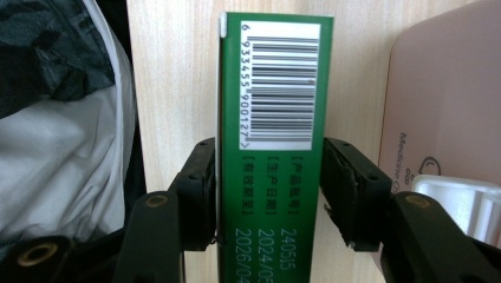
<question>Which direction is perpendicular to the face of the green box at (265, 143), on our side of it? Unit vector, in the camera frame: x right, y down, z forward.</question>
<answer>x=0.06, y=0.25, z=-0.97</answer>
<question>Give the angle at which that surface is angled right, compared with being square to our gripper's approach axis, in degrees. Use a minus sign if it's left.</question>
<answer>3</answer>
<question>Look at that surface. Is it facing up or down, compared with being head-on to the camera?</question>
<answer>Down</answer>
